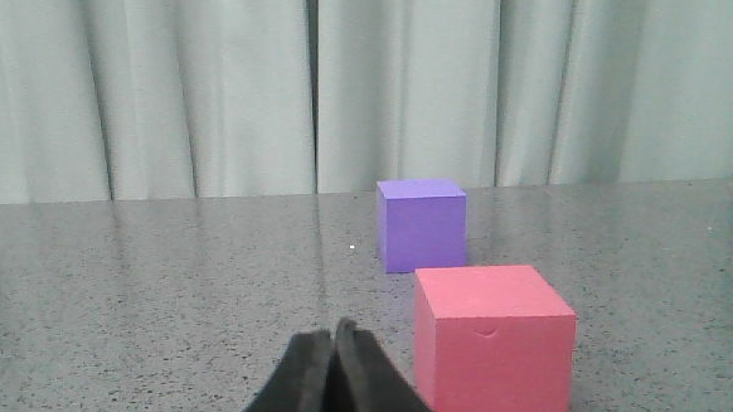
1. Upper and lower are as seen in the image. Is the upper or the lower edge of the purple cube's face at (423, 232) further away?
lower
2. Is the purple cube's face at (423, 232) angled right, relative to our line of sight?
yes
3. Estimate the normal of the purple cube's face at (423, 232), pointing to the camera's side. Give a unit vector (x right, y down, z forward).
(0.10, 0.27, -0.96)
